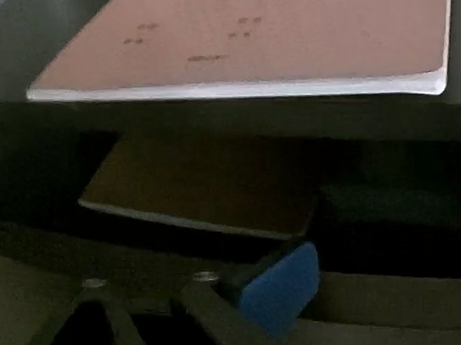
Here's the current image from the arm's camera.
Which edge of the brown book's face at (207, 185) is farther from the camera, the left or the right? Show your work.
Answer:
Normal (right, down, forward): (-0.30, -0.70, -0.65)
Result: Left.
